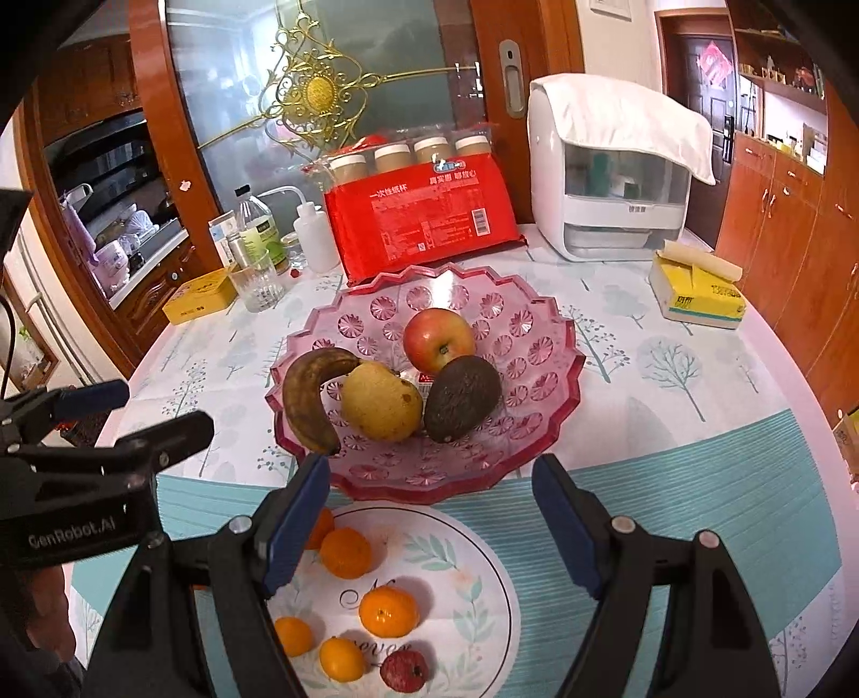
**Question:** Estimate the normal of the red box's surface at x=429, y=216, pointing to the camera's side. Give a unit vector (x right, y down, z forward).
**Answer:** [0.21, 0.33, -0.92]

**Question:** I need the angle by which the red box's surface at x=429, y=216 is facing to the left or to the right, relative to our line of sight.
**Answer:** Right by 12 deg

